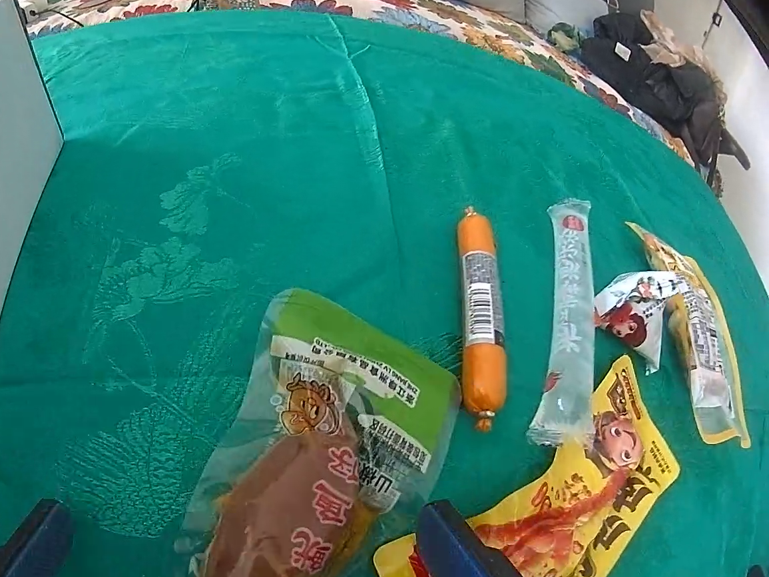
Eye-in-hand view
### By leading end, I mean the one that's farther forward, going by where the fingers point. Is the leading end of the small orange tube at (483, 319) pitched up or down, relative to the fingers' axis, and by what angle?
56 deg up

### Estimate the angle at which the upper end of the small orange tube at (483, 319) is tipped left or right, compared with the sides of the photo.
3 deg left

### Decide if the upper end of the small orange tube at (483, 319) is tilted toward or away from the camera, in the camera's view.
Away

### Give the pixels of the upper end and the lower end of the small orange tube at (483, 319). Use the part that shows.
(470, 207) and (483, 431)

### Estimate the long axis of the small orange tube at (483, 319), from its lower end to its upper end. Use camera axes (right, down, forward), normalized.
(0.06, -0.82, 0.58)

